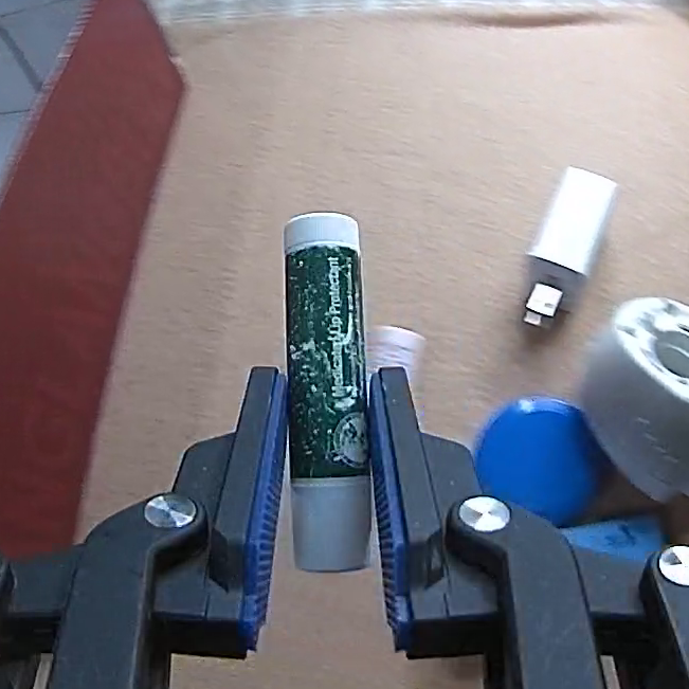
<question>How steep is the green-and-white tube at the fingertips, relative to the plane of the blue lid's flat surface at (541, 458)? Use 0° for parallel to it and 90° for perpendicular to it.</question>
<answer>14 degrees</answer>
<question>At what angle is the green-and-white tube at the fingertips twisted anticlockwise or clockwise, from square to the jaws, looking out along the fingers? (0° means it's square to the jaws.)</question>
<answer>Anticlockwise by 1 degree</answer>
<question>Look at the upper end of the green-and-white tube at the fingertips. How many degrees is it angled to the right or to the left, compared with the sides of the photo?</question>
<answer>To the left by 1 degree</answer>
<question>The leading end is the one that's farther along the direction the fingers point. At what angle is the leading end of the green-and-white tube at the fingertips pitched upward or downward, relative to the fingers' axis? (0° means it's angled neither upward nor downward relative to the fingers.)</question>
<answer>Upward by 58 degrees</answer>
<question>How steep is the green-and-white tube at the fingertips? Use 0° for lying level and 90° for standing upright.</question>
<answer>15 degrees</answer>
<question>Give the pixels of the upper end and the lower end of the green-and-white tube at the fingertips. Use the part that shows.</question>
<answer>(324, 213) and (330, 571)</answer>
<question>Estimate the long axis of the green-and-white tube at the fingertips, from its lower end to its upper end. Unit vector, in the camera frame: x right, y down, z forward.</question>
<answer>x=-0.02, y=-0.99, z=0.11</answer>
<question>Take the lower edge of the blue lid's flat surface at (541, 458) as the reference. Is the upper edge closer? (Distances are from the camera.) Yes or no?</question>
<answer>No</answer>
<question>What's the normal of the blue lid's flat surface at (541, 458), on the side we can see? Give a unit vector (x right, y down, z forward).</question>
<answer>x=-0.15, y=-0.35, z=-0.93</answer>
